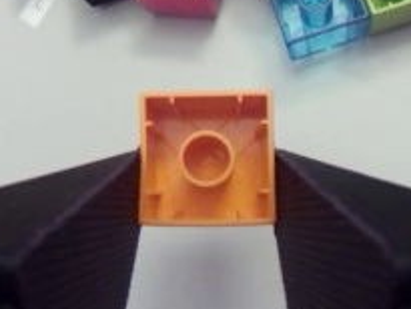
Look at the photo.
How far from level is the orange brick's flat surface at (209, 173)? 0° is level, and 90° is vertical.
14 degrees

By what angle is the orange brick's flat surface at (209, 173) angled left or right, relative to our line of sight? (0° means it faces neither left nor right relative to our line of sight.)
left by 1 degree

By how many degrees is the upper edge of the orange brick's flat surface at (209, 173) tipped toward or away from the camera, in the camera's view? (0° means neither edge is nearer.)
away by 2 degrees

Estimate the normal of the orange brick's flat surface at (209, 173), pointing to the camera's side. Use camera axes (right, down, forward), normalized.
x=-0.02, y=-0.09, z=-1.00

